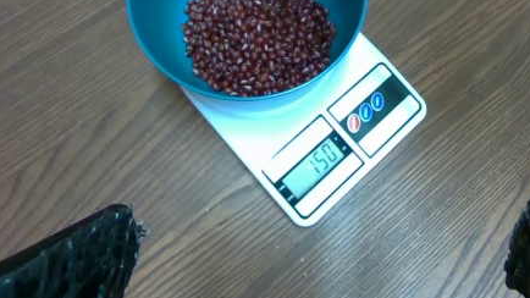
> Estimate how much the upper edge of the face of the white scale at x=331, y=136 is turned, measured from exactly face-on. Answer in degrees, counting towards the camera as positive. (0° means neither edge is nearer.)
-6
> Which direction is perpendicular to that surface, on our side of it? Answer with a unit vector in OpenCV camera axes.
[-0.01, -0.08, -1.00]
